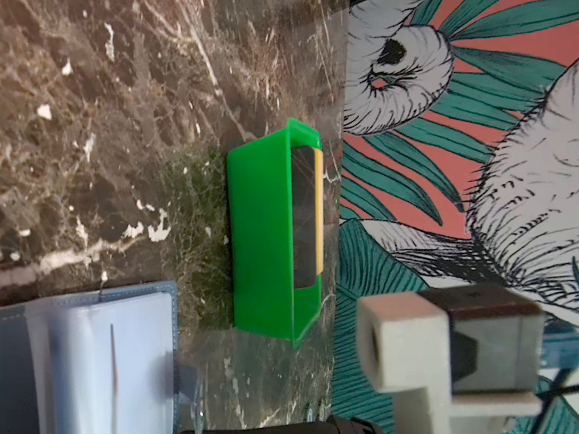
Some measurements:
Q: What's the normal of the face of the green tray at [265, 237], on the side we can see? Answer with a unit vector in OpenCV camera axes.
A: x=-0.46, y=0.06, z=-0.89
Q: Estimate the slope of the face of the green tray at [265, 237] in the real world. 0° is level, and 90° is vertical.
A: 76°.
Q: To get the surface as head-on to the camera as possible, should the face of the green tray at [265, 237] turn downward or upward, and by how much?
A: Turn it 6° upward.
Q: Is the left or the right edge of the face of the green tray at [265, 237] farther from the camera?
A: The left edge.
